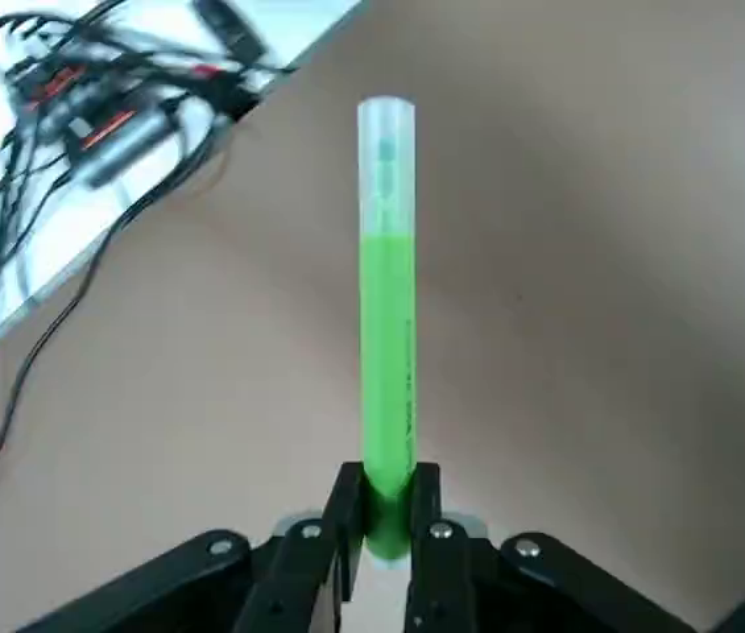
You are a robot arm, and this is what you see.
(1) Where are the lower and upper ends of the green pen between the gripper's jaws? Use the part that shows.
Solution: <391, 559> and <385, 97>
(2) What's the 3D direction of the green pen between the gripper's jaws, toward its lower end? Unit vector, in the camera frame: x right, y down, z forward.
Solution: (0.01, 1.00, 0.02)
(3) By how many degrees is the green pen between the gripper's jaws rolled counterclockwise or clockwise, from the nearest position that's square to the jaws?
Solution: 0 degrees
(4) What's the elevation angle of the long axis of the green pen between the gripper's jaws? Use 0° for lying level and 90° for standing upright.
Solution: 7 degrees
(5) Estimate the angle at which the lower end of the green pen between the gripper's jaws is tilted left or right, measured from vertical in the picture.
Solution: 1 degree right
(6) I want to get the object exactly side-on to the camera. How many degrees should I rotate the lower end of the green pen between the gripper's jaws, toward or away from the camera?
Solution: turn it 3 degrees toward the camera
